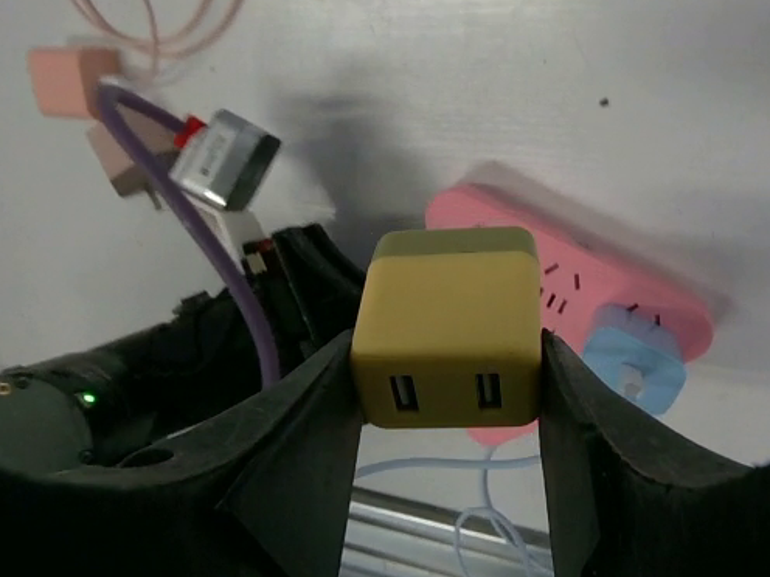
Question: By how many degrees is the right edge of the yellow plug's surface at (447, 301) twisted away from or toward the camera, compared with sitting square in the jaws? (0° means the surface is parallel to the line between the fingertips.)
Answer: toward by 3°

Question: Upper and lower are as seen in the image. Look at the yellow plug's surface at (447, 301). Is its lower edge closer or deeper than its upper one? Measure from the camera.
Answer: closer

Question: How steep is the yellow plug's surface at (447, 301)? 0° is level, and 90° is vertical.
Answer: 66°

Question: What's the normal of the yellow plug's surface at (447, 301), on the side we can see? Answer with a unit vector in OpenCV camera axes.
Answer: (-0.16, -0.68, -0.71)

